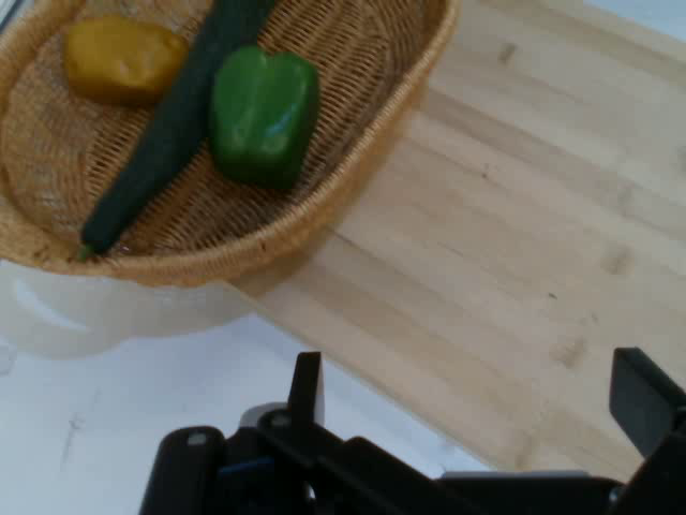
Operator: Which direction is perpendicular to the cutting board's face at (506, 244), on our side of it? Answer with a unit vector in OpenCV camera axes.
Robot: (-0.07, -0.41, -0.91)
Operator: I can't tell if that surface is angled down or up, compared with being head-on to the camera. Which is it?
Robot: up
